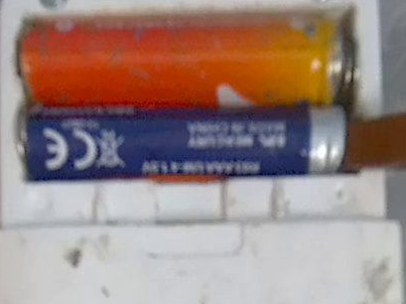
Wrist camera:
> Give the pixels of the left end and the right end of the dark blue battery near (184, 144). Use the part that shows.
(24, 146) and (343, 142)
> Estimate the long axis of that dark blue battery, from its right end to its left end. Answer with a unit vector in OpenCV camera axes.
(-1.00, 0.01, 0.04)
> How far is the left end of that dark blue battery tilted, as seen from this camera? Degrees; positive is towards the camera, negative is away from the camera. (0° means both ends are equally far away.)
-4
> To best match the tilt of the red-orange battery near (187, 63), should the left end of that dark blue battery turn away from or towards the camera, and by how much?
turn it 1 degree towards the camera
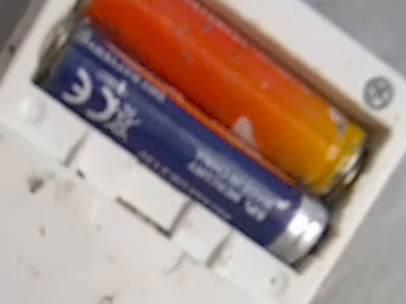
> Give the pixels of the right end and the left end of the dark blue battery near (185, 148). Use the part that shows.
(316, 244) and (56, 54)
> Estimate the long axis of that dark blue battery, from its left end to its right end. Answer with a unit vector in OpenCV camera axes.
(0.80, 0.56, 0.21)
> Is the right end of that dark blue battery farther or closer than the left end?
farther
